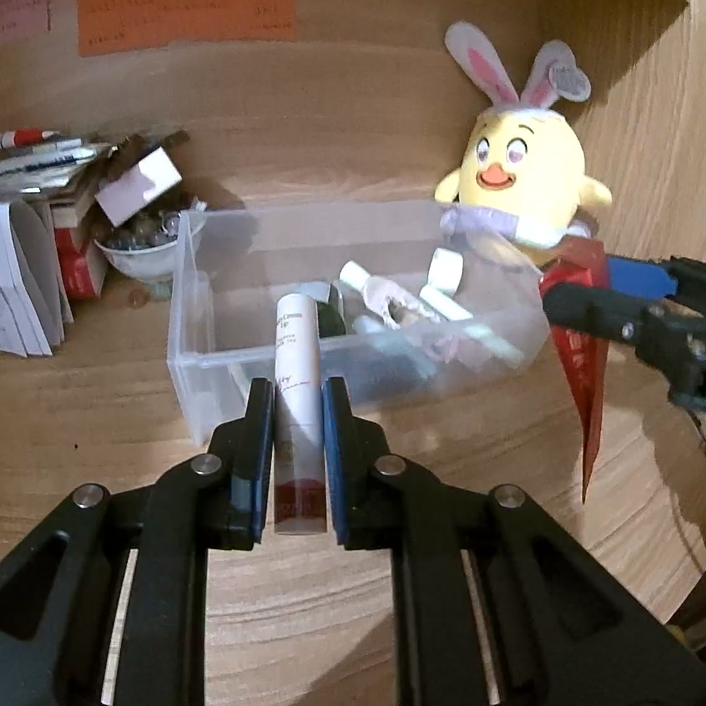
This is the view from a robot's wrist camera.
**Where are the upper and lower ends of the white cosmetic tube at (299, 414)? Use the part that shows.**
(297, 293) and (301, 534)

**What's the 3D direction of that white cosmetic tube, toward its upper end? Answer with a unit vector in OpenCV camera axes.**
[-0.10, -0.85, 0.52]

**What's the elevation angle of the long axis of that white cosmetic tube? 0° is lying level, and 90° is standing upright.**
12 degrees

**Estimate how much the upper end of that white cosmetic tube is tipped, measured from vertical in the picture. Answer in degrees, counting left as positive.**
1

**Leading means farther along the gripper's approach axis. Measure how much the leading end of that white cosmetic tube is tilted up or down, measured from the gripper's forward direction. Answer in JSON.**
{"direction": "up", "degrees": 34}

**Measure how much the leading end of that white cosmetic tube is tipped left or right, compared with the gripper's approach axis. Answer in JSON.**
{"direction": "left", "degrees": 1}

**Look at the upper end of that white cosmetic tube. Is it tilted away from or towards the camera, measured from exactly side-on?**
Away

